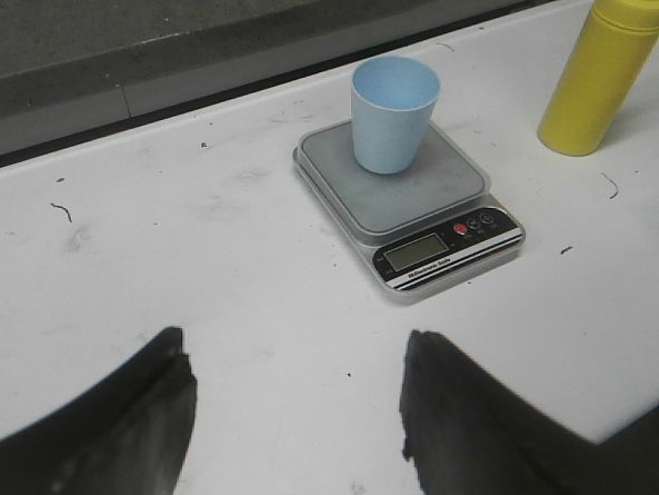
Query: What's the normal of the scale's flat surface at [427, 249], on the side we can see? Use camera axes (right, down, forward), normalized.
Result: [0.11, -0.55, -0.83]
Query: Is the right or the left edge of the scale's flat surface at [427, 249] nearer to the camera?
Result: Left.
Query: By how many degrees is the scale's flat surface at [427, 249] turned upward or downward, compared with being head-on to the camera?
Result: Up by 34°.
